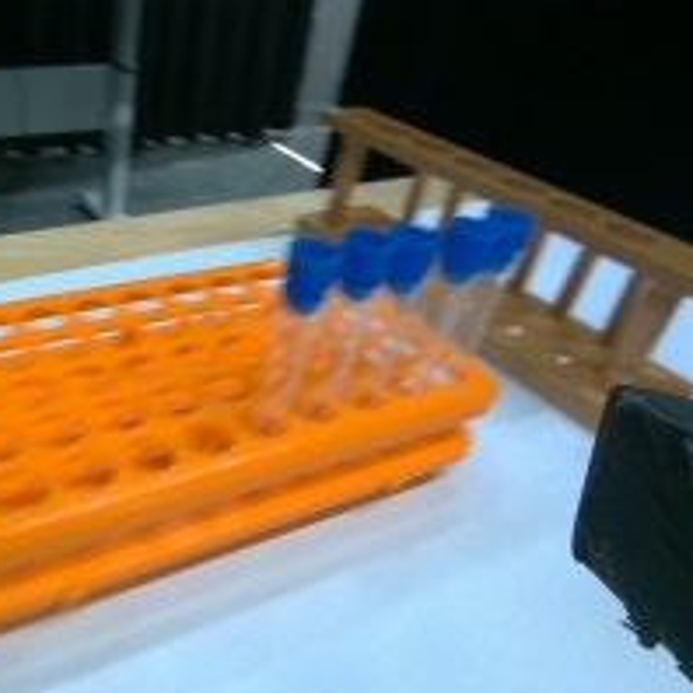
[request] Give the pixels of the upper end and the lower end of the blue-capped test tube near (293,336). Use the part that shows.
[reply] (318,239) and (269,432)
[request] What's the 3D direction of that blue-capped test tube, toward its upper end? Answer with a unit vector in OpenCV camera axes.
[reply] [0.24, -0.81, -0.53]
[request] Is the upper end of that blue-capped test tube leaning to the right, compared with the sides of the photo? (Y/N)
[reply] Y
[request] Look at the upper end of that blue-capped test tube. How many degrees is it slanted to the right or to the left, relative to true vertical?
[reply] 0°
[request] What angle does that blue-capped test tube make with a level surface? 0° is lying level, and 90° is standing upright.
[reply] 87°
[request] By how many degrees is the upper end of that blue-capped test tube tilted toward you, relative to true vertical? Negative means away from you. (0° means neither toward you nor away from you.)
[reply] 3
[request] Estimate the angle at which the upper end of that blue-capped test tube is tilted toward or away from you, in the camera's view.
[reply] toward by 33°
